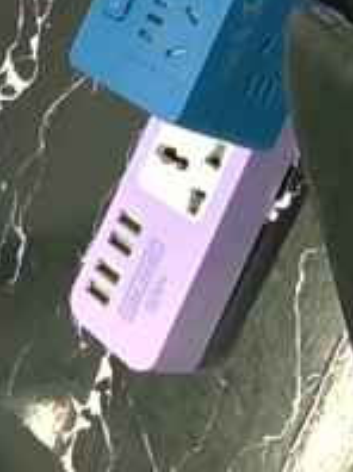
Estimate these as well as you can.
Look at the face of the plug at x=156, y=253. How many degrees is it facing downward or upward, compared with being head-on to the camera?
Up by 4°.

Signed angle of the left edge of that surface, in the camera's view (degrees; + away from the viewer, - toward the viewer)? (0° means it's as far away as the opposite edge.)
34

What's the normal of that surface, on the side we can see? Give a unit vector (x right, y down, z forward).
(-0.55, -0.06, -0.84)

